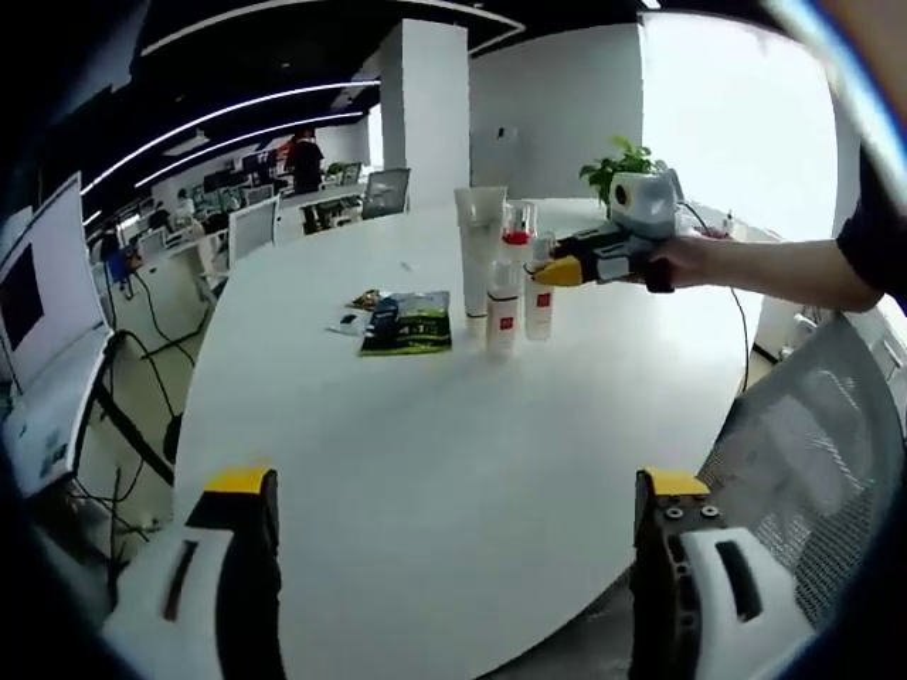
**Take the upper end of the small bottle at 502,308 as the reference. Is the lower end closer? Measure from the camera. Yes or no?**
No.

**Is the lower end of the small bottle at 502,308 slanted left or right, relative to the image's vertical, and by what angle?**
2° left.

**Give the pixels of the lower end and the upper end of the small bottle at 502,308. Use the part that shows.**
500,356 and 503,261

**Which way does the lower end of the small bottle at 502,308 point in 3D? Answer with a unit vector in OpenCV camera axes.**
[0.05, 0.85, 0.53]

